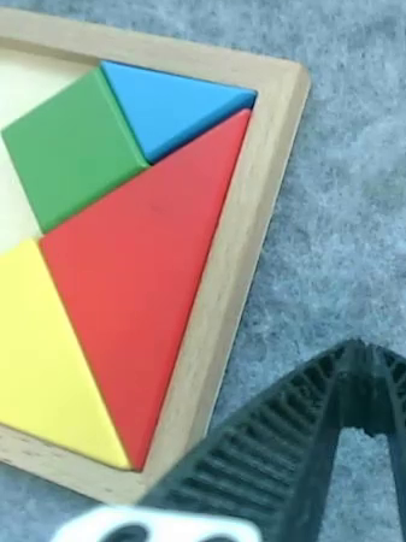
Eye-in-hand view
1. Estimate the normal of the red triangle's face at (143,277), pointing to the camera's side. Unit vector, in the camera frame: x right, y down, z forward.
[-0.47, -0.11, -0.88]
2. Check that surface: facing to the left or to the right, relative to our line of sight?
left
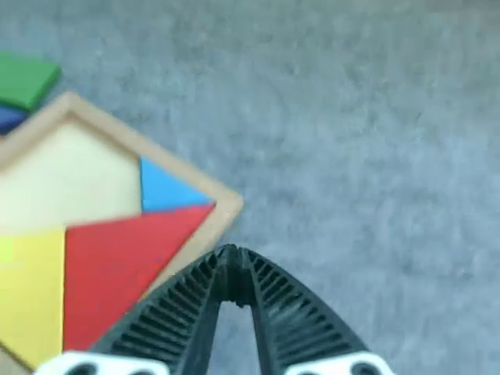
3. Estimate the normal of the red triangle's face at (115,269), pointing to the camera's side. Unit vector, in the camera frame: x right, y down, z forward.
[0.08, -0.46, -0.89]
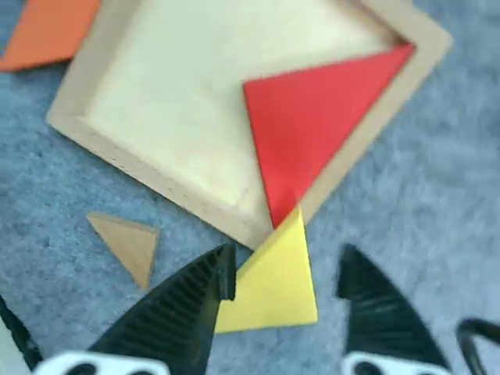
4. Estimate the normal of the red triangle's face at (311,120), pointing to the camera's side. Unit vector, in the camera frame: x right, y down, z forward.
[-0.06, 0.30, -0.95]
